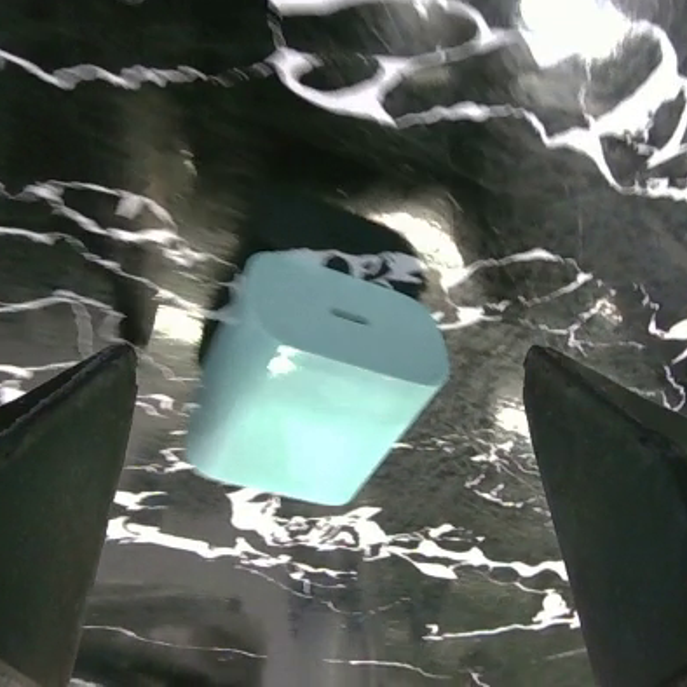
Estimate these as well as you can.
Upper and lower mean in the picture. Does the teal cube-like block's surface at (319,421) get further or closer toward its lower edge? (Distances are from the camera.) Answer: Further.
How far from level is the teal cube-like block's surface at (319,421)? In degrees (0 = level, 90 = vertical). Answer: 1°.
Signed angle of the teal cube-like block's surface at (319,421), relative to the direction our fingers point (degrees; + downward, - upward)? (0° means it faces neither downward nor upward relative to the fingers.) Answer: -14
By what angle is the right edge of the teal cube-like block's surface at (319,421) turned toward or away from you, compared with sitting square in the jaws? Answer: 3° away from me.
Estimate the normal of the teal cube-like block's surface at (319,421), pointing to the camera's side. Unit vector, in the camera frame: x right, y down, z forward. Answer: x=0.06, y=0.66, z=-0.74
